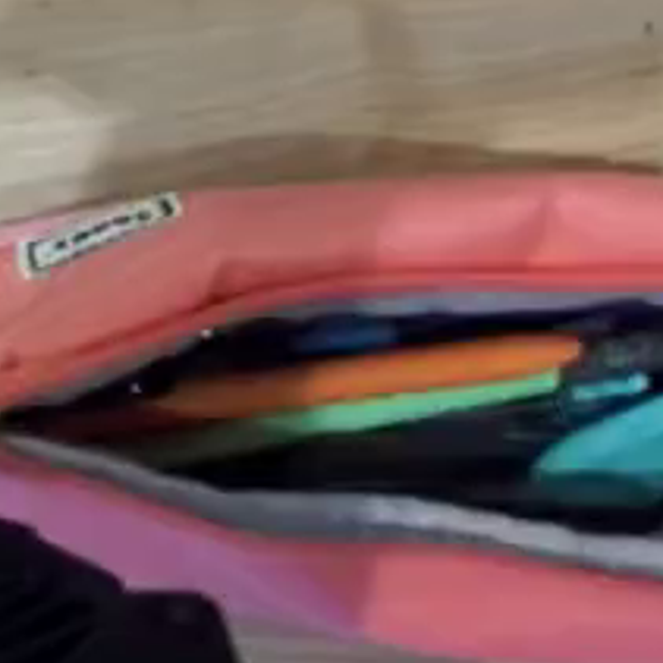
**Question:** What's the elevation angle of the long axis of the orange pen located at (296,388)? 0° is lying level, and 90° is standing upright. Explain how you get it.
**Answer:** Ends: left (48,428); right (581,341)
Axis, right to left (right, down, forward): x=-0.98, y=0.17, z=-0.09
Up: x=0.19, y=0.10, z=-0.98
Result: 5°.

